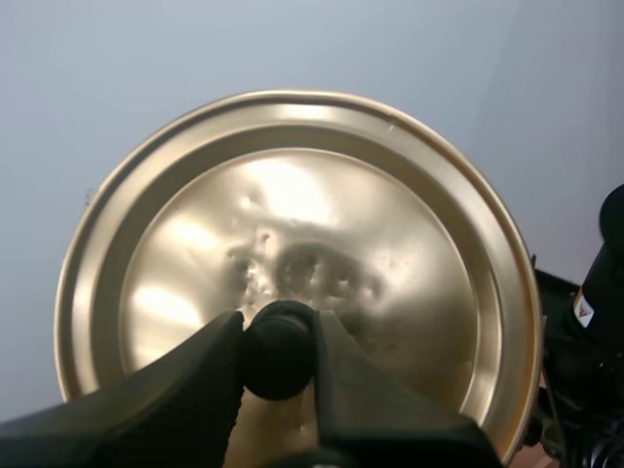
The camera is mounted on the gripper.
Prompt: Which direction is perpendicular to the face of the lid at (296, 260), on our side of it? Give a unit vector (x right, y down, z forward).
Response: (-0.10, -0.01, -1.00)

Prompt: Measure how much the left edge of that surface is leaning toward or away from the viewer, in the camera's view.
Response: 8 degrees away

